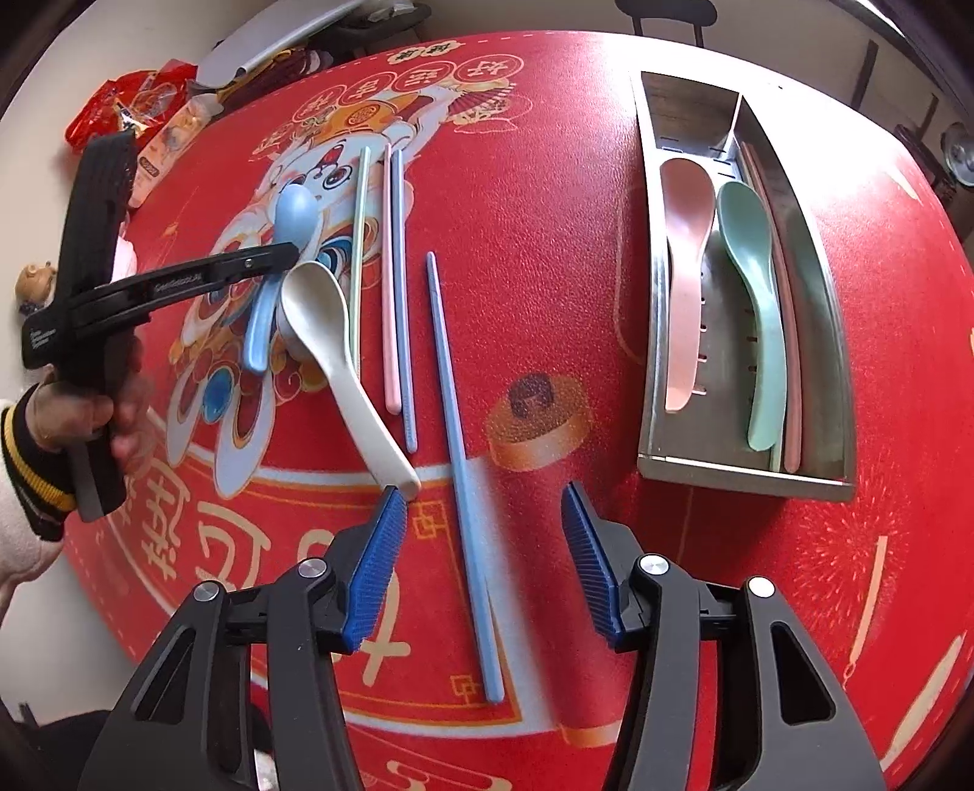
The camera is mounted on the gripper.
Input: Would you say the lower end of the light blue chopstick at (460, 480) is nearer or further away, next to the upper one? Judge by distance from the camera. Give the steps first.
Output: Ends: lower (498, 703); upper (430, 253)
Axis, upper to lower (right, down, forward): [0.16, 0.94, -0.31]
Result: Nearer.
